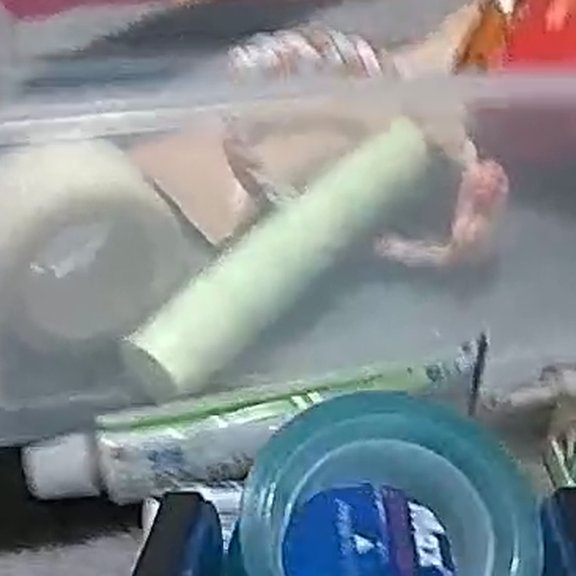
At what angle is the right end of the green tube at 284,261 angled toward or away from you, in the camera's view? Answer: Toward by 25 deg
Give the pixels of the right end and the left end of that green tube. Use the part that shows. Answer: 428,135 and 141,388
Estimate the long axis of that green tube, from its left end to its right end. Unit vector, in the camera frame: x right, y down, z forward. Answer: [0.69, -0.60, -0.42]
